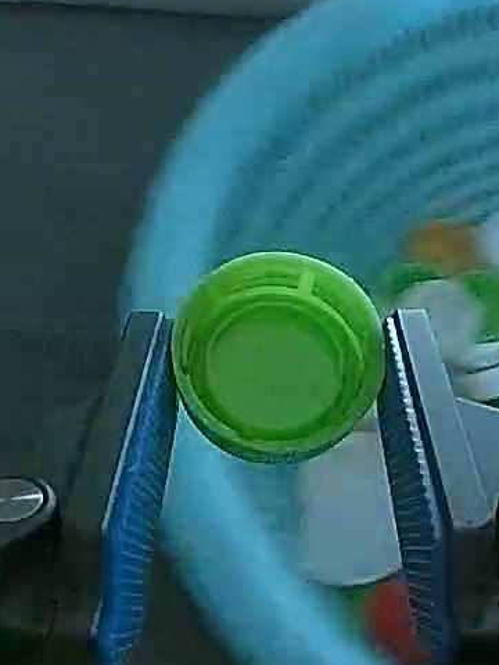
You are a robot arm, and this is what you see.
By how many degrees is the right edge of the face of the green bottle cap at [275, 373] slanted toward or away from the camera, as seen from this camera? toward by 1 degree
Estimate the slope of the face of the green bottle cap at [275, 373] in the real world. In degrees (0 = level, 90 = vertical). 26 degrees
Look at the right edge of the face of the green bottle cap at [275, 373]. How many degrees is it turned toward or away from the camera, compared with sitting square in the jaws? toward by 2 degrees
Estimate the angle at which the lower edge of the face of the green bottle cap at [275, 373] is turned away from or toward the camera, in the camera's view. toward by 5 degrees
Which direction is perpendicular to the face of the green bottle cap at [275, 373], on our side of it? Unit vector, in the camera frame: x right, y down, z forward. [-0.05, -0.13, -0.99]
